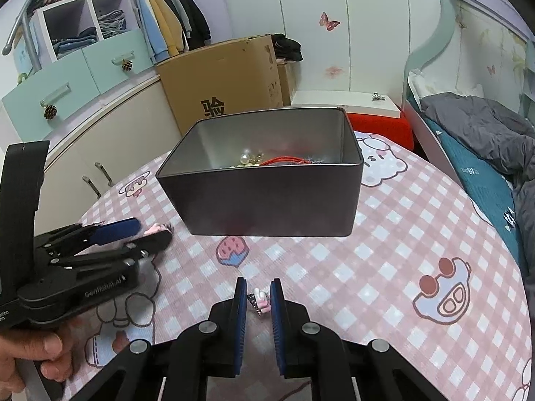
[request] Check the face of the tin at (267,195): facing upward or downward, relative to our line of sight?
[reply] down
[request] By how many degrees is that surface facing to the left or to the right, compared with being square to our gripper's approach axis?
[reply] 11 degrees left
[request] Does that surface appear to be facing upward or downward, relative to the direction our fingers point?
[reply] down
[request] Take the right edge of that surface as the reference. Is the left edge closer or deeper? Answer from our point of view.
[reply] deeper
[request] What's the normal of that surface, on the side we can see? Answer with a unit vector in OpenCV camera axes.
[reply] x=-0.12, y=0.70, z=-0.71
